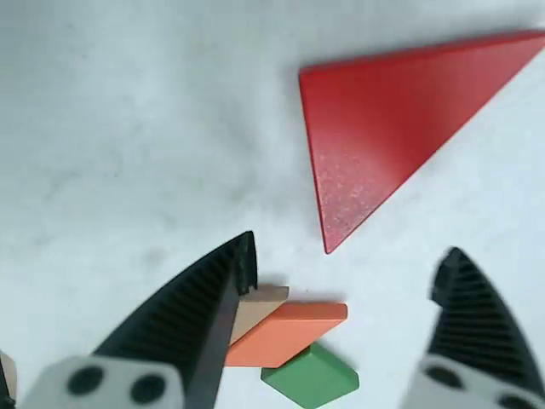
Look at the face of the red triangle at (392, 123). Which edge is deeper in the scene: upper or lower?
lower
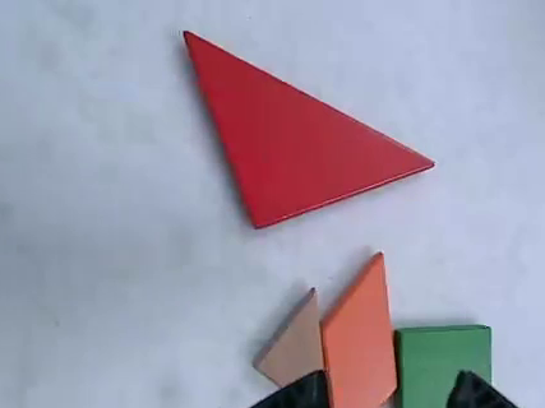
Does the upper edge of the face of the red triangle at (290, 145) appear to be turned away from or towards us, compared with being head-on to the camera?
away
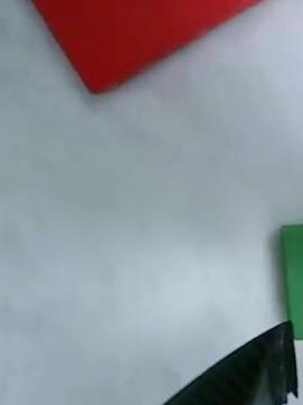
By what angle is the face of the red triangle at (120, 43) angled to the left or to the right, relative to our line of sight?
17° left
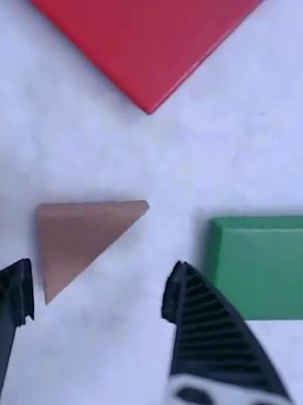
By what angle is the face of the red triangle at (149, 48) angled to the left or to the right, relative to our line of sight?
7° right
